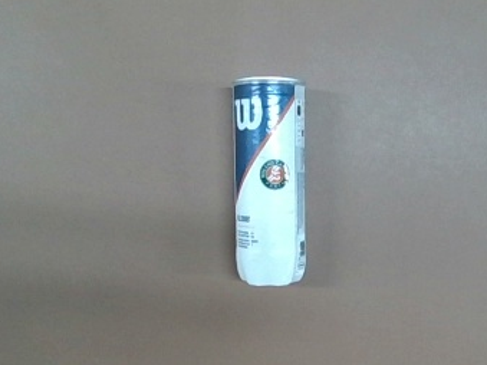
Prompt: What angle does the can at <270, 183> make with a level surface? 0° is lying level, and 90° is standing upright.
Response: 1°

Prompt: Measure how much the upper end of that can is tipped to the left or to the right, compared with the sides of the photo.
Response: 2° left

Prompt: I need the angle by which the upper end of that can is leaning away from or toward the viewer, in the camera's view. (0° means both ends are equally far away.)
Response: 4° toward

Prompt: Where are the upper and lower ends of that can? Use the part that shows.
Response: <266, 76> and <273, 285>

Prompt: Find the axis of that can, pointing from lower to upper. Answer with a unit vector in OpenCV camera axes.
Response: x=-0.04, y=-1.00, z=-0.07

